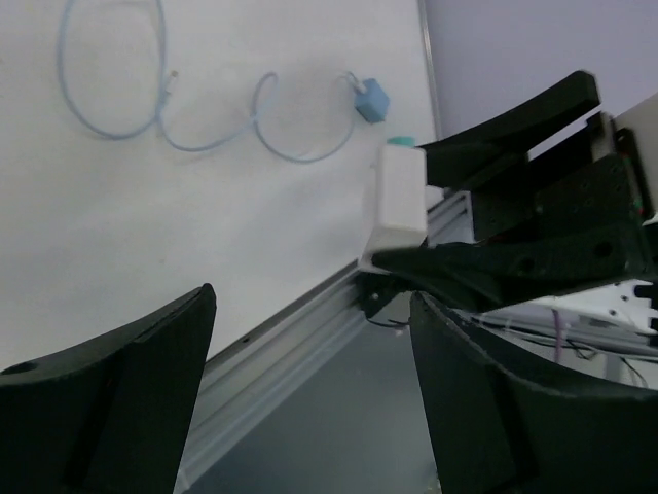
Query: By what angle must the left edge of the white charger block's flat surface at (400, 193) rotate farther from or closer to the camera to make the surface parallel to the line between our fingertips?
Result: Turn it farther from the camera by 9 degrees.
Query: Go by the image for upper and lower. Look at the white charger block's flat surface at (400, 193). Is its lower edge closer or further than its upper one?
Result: Closer.
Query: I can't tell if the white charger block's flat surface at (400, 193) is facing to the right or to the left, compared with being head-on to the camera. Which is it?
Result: To the right.
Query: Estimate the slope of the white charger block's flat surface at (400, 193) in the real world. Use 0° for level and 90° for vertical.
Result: 47 degrees.
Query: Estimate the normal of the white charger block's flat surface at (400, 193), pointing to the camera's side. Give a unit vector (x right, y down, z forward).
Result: (0.16, -0.45, -0.88)
